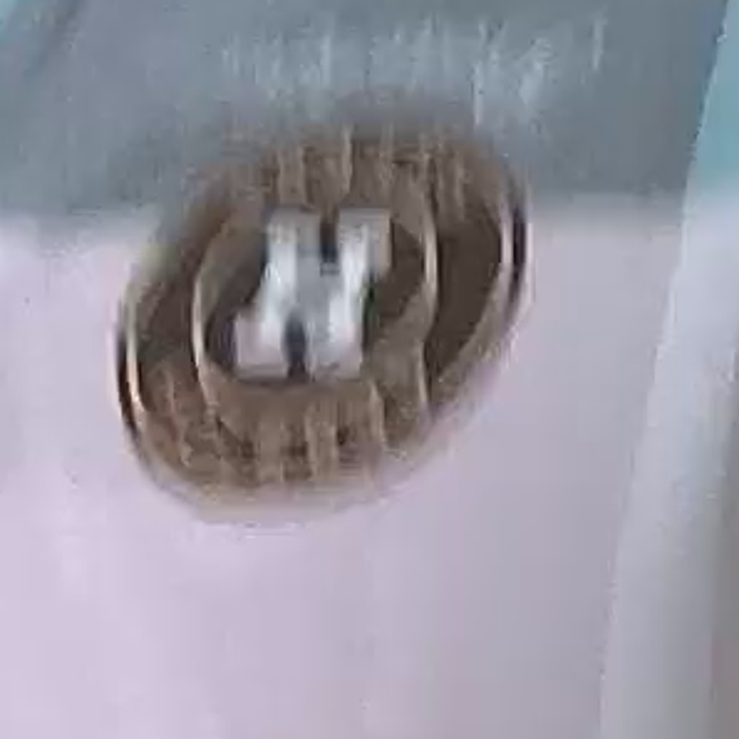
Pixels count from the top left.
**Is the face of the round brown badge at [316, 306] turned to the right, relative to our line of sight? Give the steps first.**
Normal (right, down, forward): (-0.38, -0.57, -0.73)
Result: No

